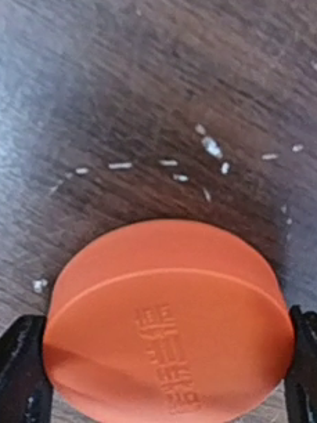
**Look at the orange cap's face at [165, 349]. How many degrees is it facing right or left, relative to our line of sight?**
right by 3°

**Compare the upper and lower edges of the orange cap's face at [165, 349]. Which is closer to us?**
upper

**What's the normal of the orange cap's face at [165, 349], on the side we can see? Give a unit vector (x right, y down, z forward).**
x=0.03, y=0.36, z=-0.93

